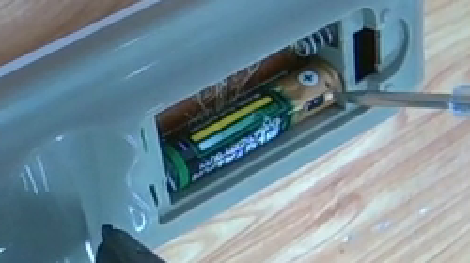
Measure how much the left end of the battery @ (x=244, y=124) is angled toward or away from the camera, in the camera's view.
toward by 29 deg
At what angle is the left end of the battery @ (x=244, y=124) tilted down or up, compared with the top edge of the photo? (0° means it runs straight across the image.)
down by 30 deg
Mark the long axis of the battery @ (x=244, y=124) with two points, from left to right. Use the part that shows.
(x=158, y=174) and (x=335, y=71)
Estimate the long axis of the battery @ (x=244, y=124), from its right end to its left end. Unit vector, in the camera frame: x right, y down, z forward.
[-0.75, 0.46, -0.47]
